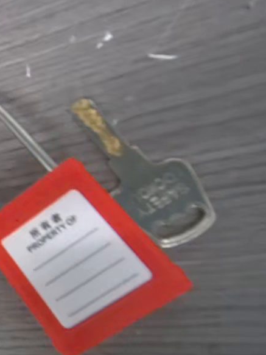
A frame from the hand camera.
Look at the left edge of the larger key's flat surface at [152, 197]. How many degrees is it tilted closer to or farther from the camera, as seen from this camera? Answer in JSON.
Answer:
{"direction": "closer", "degrees": 9}
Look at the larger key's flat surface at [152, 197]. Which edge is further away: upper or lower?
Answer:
The upper edge
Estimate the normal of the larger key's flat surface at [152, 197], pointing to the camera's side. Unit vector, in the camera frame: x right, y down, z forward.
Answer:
[0.13, -0.23, -0.96]
